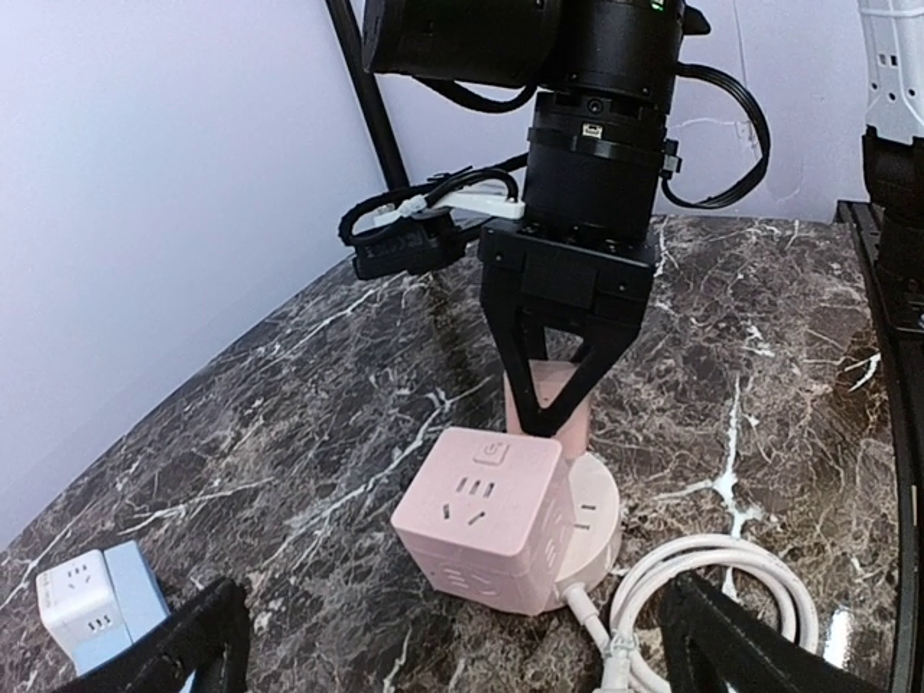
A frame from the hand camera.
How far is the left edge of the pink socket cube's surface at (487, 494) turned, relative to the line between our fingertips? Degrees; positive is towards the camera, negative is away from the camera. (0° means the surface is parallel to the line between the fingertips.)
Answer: -15
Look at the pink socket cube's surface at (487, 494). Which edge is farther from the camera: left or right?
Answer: Left
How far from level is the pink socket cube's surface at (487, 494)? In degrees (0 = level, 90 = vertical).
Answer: 3°
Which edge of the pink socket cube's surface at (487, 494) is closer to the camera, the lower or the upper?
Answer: Lower
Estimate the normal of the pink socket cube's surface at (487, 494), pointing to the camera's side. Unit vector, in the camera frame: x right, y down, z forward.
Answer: [-0.27, -0.78, -0.57]
